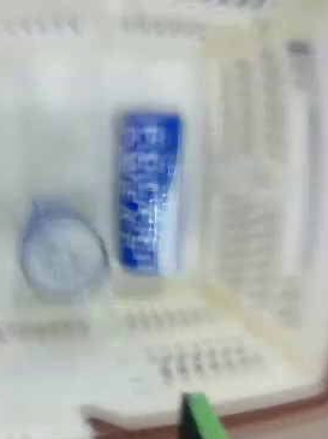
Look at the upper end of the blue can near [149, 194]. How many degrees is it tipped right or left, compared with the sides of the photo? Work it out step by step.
Ends: upper [150, 112]; lower [146, 275]
Result: Right by 1°
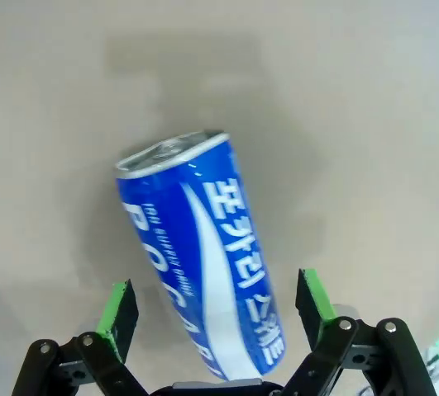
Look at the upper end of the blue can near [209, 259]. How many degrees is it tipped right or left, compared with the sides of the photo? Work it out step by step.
Ends: upper [163, 141]; lower [258, 377]
Result: Left by 22°
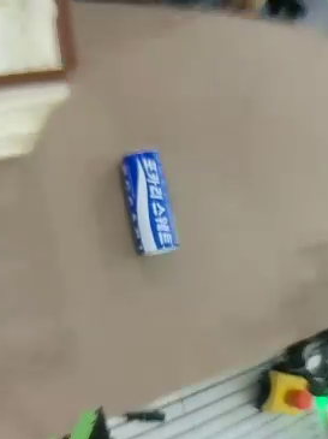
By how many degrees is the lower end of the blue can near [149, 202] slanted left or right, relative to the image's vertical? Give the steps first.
Ends: lower [161, 253]; upper [137, 151]
Result: Right by 13°
